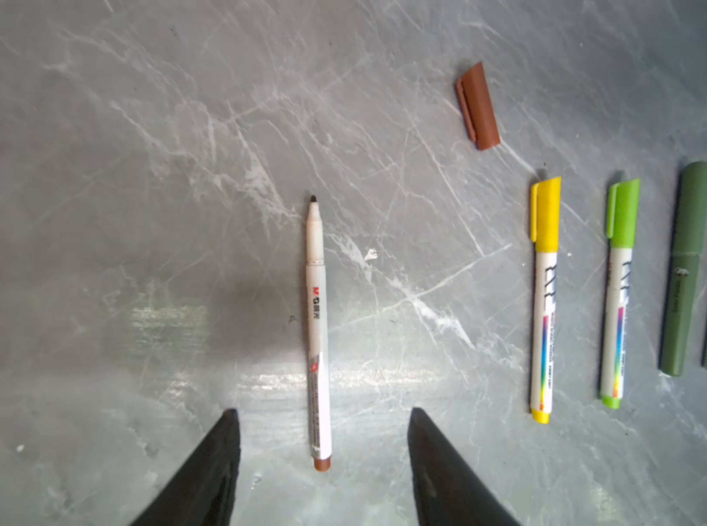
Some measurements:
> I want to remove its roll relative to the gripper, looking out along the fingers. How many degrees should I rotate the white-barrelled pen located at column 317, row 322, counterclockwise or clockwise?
Turn it 2° clockwise.
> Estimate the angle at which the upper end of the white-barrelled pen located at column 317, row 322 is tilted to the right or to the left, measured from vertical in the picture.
2° to the left.
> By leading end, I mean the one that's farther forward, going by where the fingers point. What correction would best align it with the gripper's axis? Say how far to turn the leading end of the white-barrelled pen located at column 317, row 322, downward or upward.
Turn it 66° downward.
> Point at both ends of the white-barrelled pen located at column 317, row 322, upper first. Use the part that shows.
column 313, row 195 and column 321, row 471
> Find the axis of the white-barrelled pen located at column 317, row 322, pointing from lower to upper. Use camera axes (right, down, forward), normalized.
(-0.02, -1.00, -0.07)
